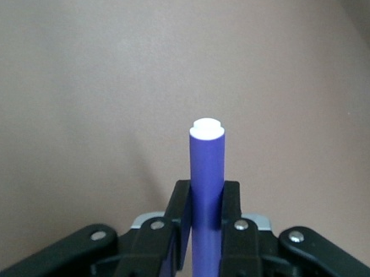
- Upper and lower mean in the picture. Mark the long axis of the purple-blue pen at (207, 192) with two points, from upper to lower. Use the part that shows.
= (209, 118) and (204, 276)
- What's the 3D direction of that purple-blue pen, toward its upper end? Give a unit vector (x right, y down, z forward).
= (0.00, -0.91, -0.41)
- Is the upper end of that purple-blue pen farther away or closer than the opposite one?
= closer
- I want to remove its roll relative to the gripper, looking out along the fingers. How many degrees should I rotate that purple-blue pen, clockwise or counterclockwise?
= turn it counterclockwise by 3°
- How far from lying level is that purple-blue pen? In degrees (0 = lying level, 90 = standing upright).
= 21°
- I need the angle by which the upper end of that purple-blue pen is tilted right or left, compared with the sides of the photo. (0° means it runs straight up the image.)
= right by 2°
